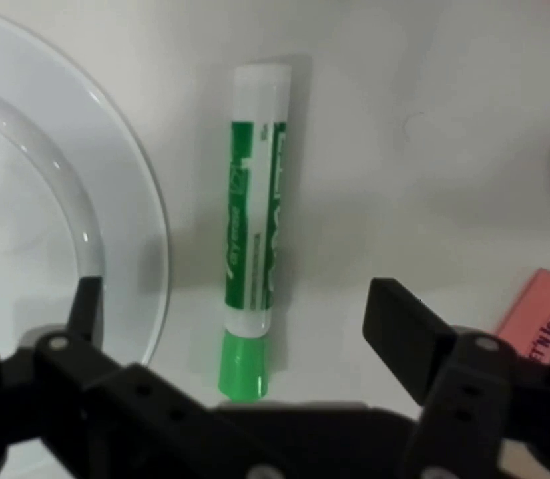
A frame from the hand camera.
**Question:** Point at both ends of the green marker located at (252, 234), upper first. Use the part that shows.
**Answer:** (262, 64) and (242, 402)

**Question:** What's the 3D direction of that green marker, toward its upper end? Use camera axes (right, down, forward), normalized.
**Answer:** x=0.07, y=-0.96, z=-0.27

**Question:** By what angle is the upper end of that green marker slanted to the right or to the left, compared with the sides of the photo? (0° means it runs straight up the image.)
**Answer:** 3 degrees right.

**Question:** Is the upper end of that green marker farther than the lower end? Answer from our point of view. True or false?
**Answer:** False.

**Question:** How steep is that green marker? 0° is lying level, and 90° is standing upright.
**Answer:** 3 degrees.

